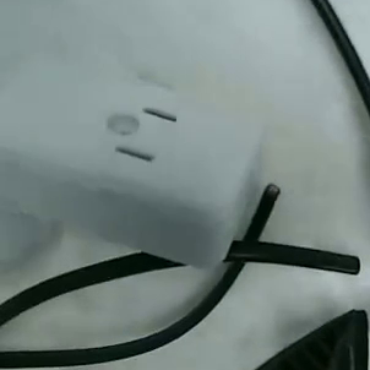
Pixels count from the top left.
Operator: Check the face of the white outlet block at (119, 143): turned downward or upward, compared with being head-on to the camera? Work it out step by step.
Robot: Normal (right, down, forward): [0.06, -0.69, -0.72]
Result: Up
